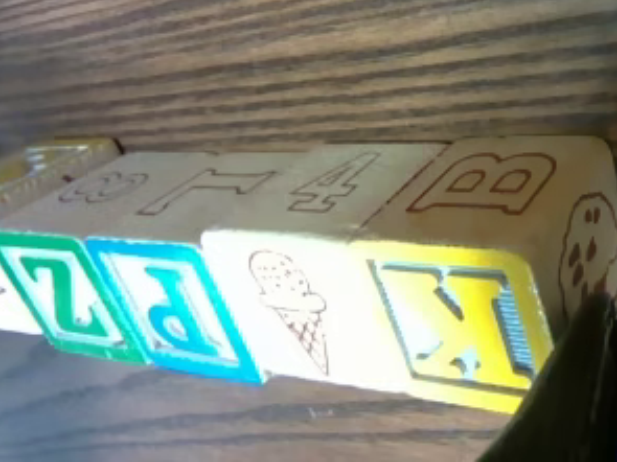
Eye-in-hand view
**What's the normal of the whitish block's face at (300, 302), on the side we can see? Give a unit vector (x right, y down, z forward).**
x=-0.64, y=0.53, z=-0.56

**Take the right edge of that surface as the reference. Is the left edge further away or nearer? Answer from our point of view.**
Further away.

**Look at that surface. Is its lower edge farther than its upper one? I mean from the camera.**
Yes.

